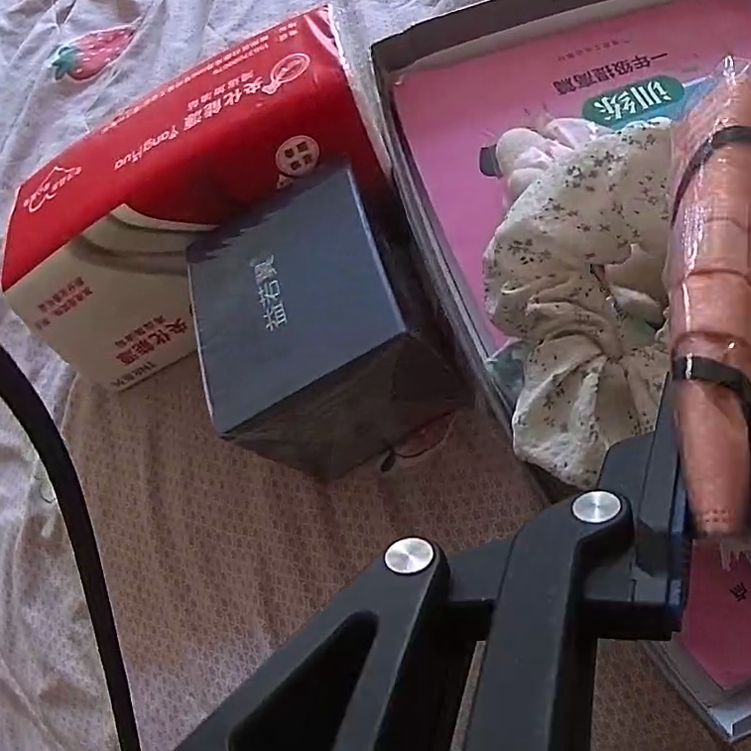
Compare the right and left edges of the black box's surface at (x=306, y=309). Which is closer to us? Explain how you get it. Normal (right, down, forward): (-0.40, -0.30, -0.86)
Result: right
